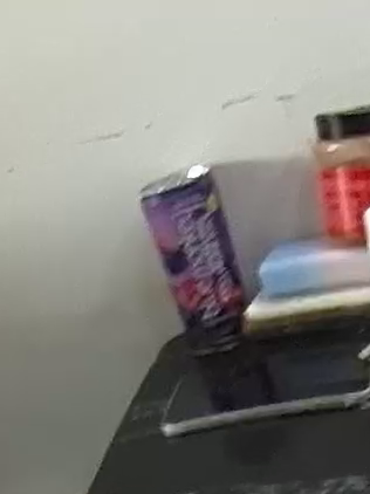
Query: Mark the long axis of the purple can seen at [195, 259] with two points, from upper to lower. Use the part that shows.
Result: [165, 175] and [226, 345]
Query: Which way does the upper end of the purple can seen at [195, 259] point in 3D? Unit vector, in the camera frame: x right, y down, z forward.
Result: x=-0.34, y=-0.90, z=-0.27
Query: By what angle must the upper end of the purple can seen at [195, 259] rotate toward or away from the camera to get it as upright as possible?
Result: turn it 1 deg toward the camera
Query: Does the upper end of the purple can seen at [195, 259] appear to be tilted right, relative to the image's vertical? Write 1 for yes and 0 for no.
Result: 0
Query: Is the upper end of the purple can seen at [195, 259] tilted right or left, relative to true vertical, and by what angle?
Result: 1 deg left
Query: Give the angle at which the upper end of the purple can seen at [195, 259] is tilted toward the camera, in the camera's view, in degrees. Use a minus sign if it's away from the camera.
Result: 18
